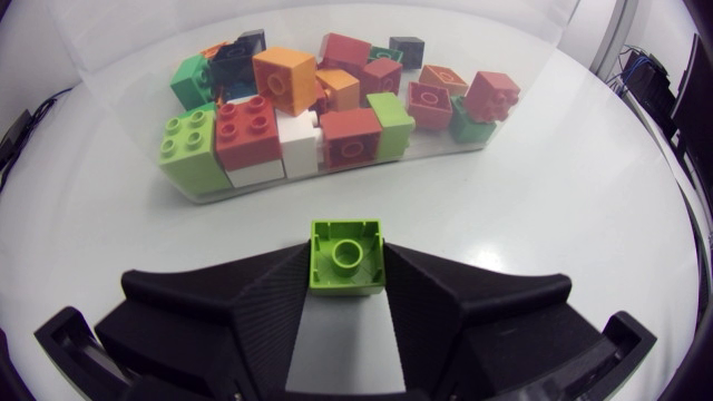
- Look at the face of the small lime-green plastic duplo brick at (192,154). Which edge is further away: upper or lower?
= Lower.
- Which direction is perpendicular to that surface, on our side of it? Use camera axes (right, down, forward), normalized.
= [0.26, 0.85, -0.45]
